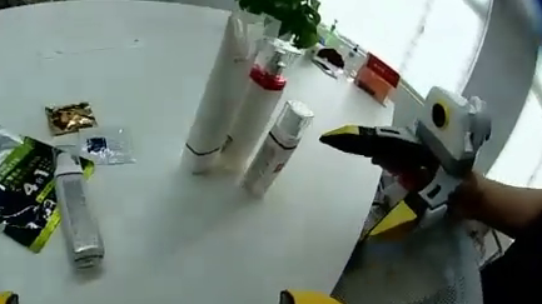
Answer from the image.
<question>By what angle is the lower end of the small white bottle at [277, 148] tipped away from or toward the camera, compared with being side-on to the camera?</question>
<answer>Away from the camera by 27 deg.</answer>
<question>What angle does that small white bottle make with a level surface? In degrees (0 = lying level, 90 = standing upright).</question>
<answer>87 deg.</answer>
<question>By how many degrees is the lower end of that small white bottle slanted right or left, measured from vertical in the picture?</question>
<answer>Left by 31 deg.</answer>
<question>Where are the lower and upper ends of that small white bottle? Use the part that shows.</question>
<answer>[249, 192] and [302, 103]</answer>
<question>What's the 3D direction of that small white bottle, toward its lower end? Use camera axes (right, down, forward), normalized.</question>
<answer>x=-0.47, y=0.75, z=0.46</answer>
